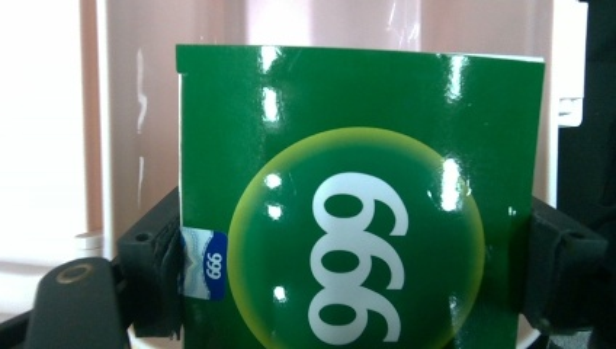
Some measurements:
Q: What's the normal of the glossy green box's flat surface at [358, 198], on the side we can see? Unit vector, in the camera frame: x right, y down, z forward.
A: [-0.02, 0.12, -0.99]
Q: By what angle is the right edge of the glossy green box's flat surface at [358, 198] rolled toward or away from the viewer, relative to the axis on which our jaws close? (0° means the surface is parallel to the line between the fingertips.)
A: Toward by 1°
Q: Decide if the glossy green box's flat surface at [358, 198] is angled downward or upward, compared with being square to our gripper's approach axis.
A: Up
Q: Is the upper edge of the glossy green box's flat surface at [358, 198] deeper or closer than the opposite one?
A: Closer
